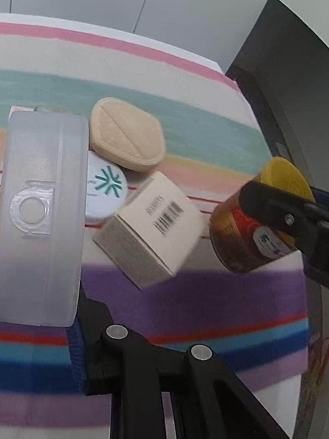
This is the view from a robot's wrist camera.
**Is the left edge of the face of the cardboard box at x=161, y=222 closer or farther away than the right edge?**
Closer.

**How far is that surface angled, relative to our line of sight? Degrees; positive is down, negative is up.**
-26

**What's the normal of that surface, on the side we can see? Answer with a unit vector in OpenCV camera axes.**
[0.51, -0.38, -0.77]

